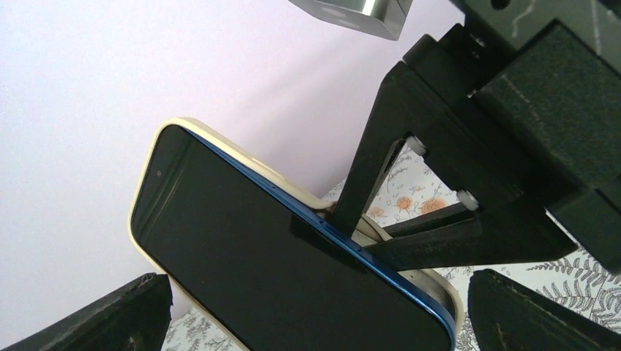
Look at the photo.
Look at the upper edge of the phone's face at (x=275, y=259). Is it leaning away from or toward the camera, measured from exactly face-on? toward
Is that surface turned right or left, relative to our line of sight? left
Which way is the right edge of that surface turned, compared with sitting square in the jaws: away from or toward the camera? toward
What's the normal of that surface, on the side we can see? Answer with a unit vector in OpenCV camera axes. (-0.41, 0.15, -0.90)
